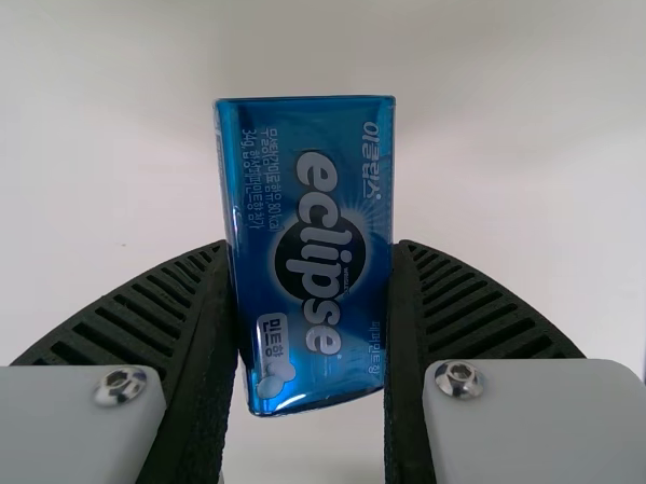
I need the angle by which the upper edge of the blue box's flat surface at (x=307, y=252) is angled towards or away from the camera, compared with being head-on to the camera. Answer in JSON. {"direction": "towards", "degrees": 16}
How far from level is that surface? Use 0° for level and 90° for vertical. 17°.
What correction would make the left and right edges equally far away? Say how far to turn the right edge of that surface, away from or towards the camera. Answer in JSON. {"turn": "towards", "degrees": 7}
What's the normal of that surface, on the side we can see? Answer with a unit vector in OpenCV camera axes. [0.15, 0.26, -0.95]
